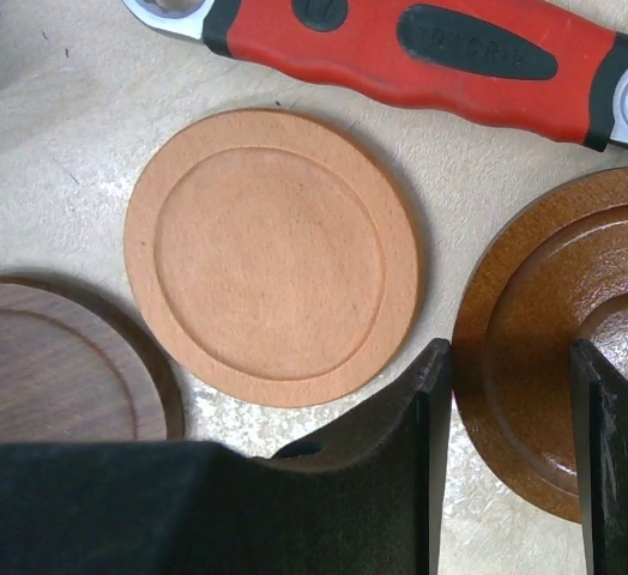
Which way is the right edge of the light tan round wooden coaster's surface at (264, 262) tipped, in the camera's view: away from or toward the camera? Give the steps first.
Normal (right, down, forward): x=-0.38, y=0.22, z=-0.90
Result: toward
